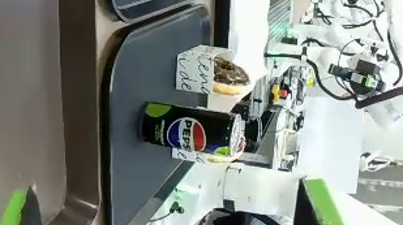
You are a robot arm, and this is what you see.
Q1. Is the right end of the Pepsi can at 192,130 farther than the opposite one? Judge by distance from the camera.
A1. no

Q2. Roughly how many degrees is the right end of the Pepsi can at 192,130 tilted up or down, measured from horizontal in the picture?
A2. down by 6°

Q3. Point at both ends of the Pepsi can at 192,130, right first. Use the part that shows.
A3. 244,135 and 139,124

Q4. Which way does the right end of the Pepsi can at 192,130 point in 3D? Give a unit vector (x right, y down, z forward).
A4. [0.95, 0.09, -0.30]

